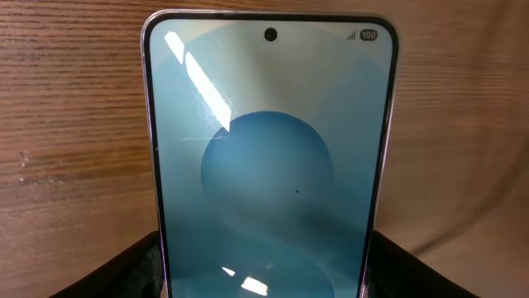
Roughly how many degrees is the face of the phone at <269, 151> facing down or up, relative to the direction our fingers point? Up by 9°
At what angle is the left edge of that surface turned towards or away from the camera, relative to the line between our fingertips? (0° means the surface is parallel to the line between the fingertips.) 0°
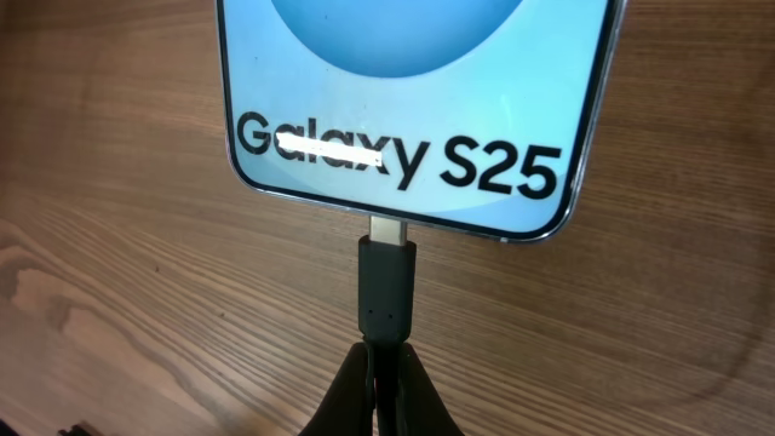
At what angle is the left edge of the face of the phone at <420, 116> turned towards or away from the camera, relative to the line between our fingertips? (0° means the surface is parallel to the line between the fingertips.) Away from the camera by 16°
